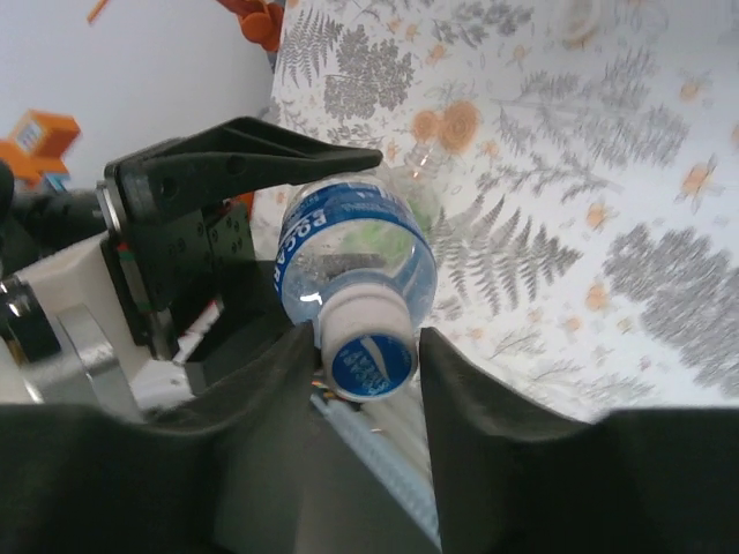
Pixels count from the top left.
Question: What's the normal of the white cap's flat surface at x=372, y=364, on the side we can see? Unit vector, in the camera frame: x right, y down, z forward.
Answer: (0.04, 0.43, -0.90)

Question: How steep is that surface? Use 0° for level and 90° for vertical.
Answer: 55°

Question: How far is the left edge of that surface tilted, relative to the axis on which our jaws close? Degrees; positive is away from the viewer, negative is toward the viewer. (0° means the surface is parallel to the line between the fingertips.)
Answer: -3

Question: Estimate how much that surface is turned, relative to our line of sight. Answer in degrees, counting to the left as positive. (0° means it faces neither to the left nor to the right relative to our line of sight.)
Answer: -3

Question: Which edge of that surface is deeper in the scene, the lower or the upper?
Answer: lower

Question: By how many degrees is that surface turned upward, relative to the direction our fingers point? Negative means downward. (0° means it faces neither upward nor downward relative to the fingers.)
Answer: 25

